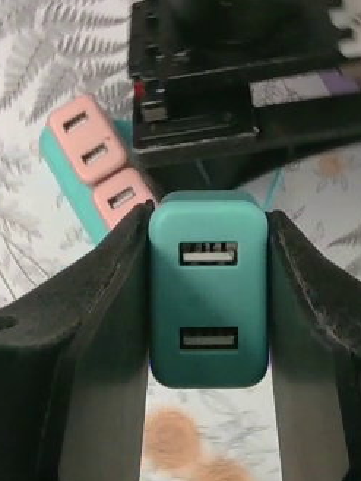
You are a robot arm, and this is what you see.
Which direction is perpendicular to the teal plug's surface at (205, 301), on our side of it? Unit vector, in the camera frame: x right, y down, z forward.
[-0.04, 0.17, -0.99]
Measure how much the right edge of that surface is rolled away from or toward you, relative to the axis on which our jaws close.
away by 2 degrees
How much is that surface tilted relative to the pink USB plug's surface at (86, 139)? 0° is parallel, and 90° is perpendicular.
18 degrees
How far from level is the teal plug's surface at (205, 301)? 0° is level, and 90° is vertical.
20 degrees
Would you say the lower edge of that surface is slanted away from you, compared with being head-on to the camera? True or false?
true
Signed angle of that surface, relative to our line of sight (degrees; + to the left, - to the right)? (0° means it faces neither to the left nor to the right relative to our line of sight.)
0
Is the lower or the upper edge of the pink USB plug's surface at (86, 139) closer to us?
lower
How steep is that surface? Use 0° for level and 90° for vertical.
4 degrees
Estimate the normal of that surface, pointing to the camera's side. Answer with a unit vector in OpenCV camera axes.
[0.02, -0.15, -0.99]
